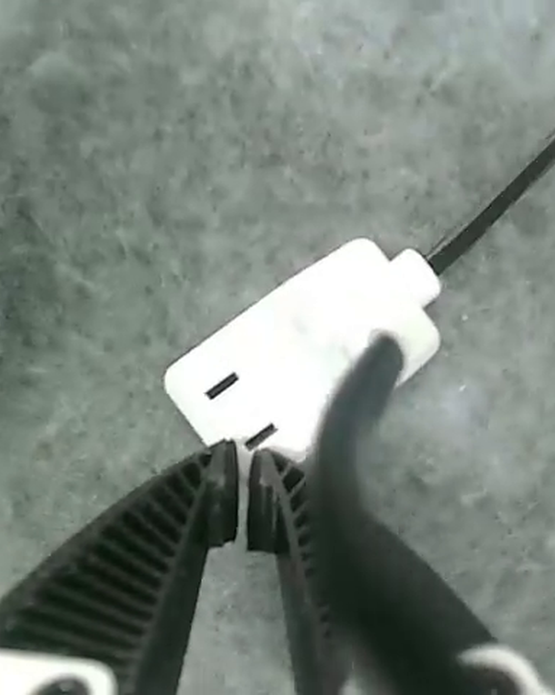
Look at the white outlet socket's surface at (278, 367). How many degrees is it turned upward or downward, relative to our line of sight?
3° downward.
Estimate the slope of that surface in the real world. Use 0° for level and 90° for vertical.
7°.
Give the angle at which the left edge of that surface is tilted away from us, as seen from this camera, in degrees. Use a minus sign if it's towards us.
-9
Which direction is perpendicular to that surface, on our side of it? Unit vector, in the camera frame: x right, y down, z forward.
(0.15, 0.03, -0.99)
